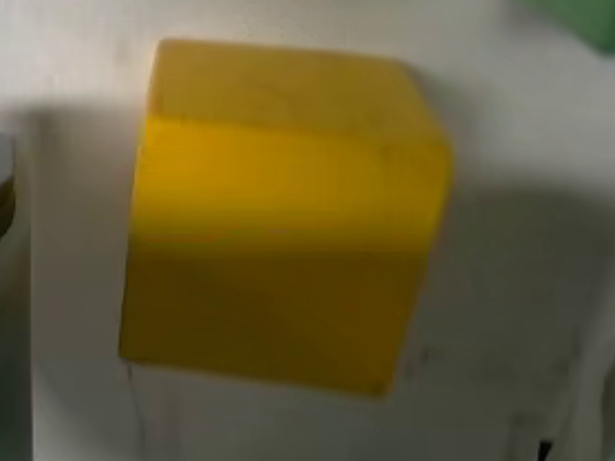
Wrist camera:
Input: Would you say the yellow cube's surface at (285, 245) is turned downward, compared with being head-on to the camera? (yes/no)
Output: Yes
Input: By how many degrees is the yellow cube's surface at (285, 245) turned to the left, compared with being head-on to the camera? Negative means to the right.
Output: -5
